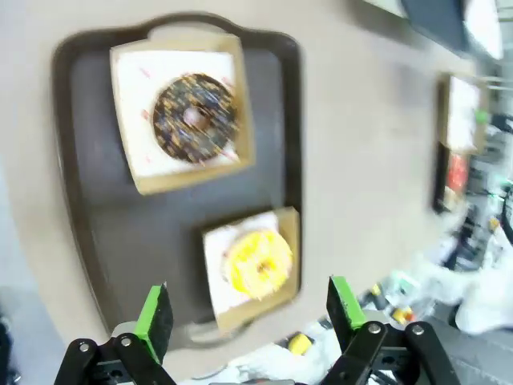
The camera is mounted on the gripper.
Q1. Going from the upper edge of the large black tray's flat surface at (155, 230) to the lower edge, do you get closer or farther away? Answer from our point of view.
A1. farther away

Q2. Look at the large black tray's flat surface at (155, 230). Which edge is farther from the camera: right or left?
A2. right

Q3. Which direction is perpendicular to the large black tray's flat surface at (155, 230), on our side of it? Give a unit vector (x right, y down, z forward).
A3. (0.51, 0.22, -0.83)

